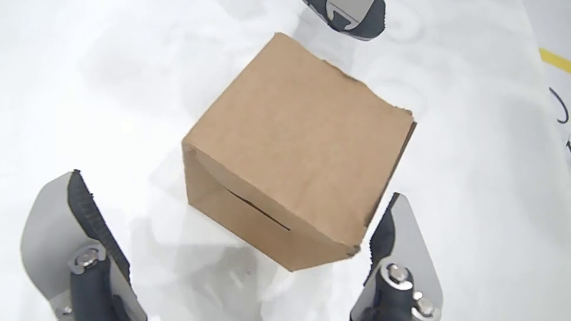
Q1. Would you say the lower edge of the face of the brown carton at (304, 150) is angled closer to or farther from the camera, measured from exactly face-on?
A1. closer

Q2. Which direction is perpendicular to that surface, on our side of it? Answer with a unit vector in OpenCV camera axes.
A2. (0.29, -0.41, -0.86)

